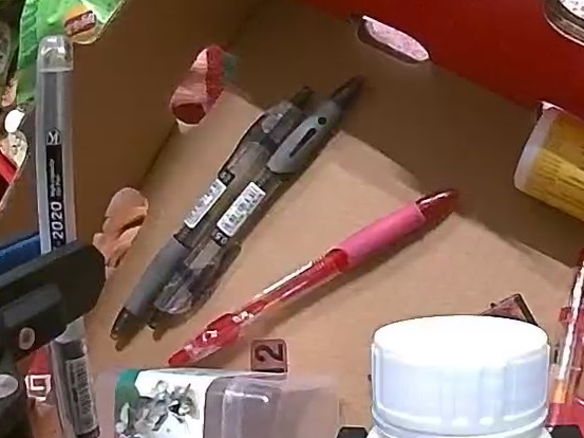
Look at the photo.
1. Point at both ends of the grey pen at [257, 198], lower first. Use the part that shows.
[162, 325] and [359, 77]
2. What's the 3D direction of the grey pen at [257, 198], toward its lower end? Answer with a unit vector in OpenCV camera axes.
x=-0.63, y=0.78, z=0.08
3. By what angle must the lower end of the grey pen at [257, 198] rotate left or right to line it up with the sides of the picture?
turn it 38° right
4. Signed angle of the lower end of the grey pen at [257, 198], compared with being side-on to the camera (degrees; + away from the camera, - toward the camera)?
5
